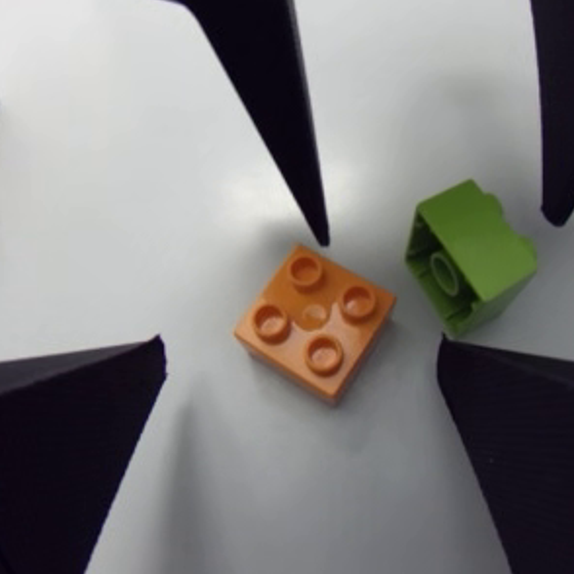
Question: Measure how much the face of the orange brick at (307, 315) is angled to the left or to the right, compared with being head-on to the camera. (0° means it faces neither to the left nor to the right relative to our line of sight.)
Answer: 4° left

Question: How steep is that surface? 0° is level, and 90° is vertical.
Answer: 1°

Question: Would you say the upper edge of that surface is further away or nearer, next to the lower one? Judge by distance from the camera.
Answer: further away

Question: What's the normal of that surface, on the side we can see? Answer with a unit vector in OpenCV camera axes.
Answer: (-0.11, -0.41, -0.91)

